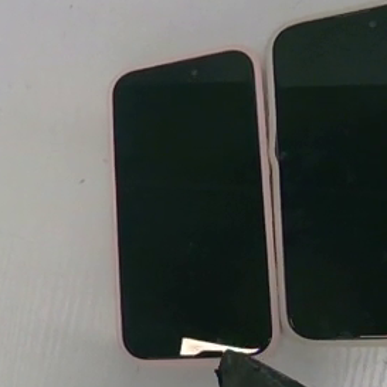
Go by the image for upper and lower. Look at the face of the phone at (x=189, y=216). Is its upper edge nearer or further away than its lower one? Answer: Further away.
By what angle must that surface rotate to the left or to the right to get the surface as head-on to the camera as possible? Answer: Turn it 11° right.
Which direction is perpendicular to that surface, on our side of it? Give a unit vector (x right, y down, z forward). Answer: (-0.18, -0.26, -0.95)
